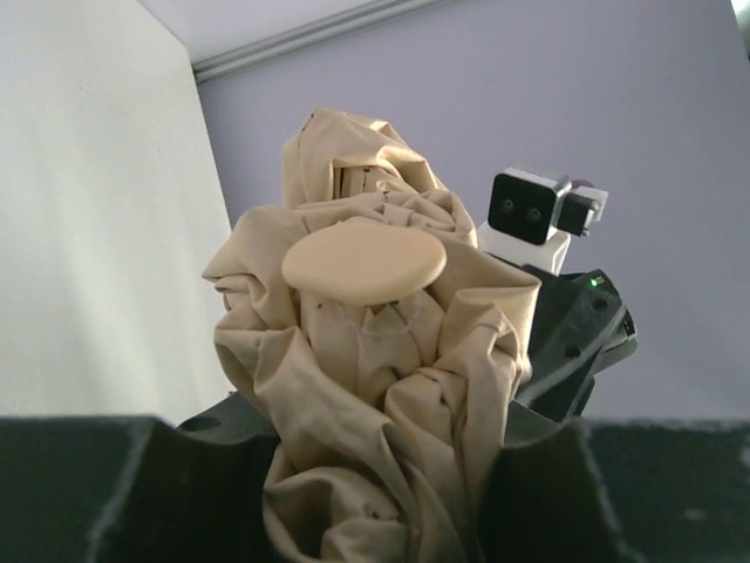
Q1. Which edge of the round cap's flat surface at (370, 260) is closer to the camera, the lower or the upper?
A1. lower

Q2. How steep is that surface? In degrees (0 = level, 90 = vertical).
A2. 78 degrees

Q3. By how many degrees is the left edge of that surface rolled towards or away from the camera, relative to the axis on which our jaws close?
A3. 3 degrees away

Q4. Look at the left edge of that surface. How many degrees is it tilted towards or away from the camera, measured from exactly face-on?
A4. 6 degrees away

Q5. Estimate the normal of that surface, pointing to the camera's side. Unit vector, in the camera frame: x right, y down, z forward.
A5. (-0.06, -0.72, -0.69)

